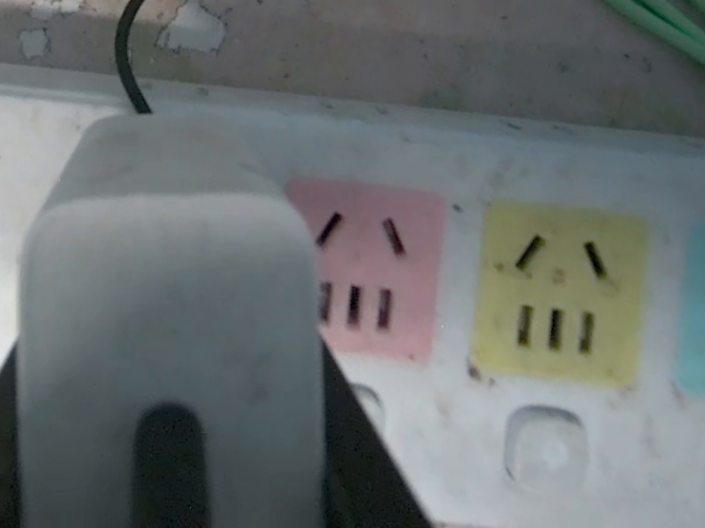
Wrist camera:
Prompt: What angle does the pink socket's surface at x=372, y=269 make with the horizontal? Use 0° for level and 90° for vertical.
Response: 2°

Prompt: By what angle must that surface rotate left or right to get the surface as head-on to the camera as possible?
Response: turn it left by 18°

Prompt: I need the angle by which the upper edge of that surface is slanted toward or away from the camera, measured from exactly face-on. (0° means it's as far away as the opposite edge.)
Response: toward by 22°

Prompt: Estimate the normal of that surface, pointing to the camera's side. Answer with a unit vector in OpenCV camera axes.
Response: (0.26, 0.36, -0.89)

